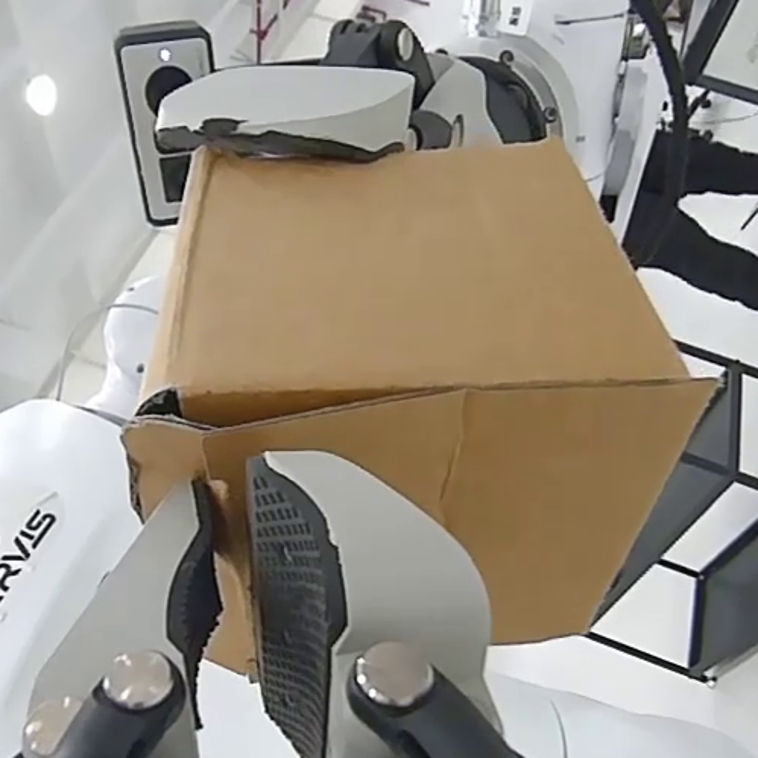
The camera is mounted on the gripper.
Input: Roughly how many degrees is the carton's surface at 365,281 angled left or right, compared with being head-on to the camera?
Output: right by 7°
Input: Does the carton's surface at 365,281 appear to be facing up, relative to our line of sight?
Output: yes
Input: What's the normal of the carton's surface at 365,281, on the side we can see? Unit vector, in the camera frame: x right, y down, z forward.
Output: (0.08, -0.74, -0.66)
